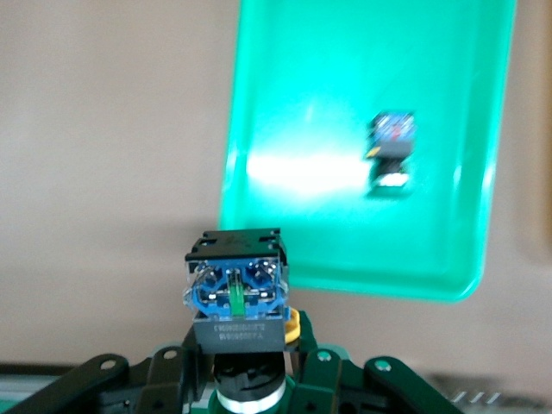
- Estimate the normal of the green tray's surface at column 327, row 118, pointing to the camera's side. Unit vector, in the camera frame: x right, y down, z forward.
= [-0.02, 0.02, -1.00]
